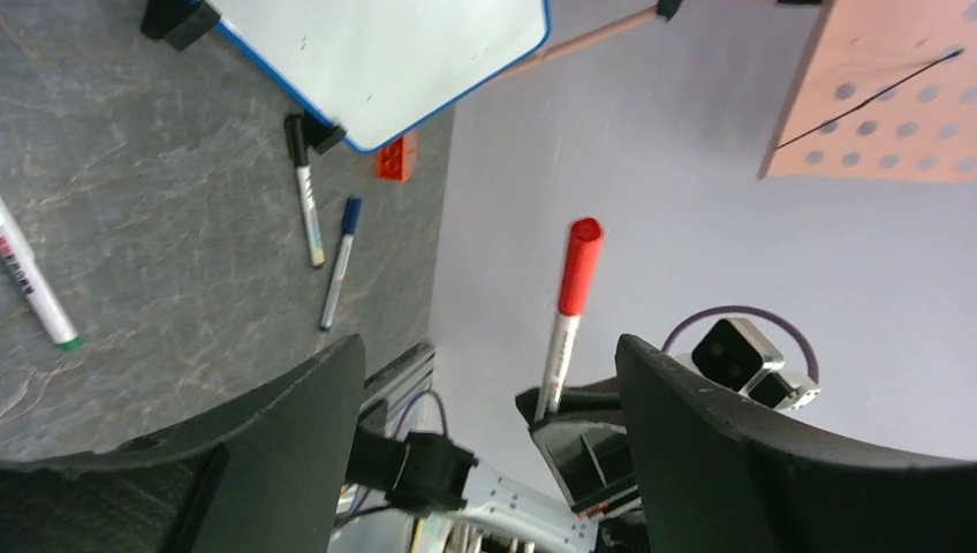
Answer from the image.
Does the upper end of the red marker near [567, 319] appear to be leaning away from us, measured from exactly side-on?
no
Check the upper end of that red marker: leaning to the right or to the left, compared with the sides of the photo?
right
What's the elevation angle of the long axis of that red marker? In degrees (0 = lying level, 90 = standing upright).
4°
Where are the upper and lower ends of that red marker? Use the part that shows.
[591, 218] and [542, 422]
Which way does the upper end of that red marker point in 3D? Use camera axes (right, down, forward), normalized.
(0.05, -0.74, -0.67)
